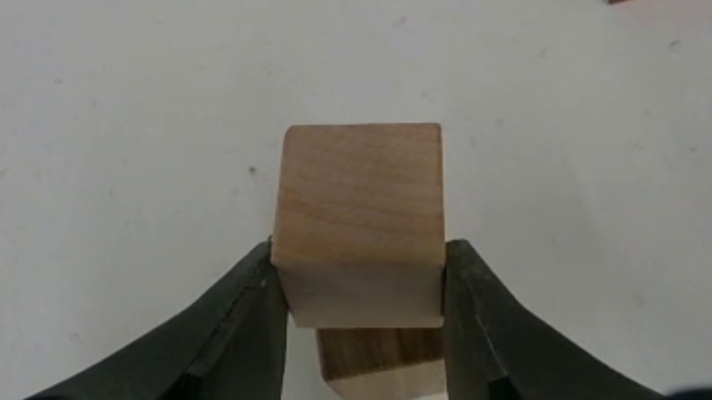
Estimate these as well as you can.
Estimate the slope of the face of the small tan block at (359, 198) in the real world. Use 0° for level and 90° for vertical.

7 degrees

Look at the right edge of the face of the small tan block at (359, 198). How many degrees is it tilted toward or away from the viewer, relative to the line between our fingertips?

3 degrees toward

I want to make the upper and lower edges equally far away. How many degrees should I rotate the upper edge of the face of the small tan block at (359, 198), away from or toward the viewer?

Turn it 28 degrees toward the viewer

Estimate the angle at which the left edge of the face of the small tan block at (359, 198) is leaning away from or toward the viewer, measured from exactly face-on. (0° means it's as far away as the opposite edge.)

7 degrees away

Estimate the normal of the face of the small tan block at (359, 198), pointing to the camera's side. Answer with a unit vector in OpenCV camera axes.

x=-0.11, y=-0.47, z=-0.88

